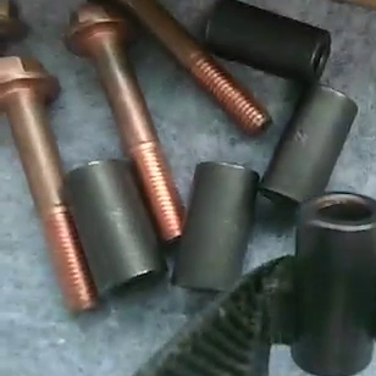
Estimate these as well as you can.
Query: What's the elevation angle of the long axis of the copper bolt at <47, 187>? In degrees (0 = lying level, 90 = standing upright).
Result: 4°
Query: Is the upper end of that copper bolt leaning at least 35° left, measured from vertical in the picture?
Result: nope
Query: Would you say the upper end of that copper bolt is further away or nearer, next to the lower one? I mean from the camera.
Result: further away
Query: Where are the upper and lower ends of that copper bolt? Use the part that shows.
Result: <15, 56> and <79, 311>
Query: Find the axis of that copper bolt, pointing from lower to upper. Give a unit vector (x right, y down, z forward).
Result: [-0.27, -0.92, 0.27]
